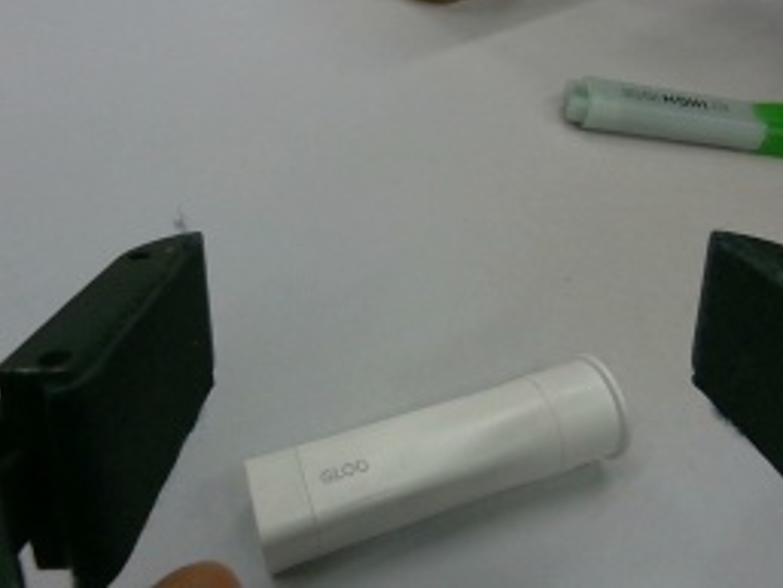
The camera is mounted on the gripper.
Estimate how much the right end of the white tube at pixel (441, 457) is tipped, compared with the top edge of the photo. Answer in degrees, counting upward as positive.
20
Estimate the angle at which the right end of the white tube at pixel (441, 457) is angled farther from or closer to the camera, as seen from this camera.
Farther from the camera by 16°
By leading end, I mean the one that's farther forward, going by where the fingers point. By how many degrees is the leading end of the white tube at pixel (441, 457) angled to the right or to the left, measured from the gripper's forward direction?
To the right by 69°
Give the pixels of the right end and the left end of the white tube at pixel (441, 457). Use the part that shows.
(620, 393) and (257, 522)
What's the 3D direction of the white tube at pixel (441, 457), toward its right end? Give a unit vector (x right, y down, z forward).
x=0.93, y=-0.25, z=0.25
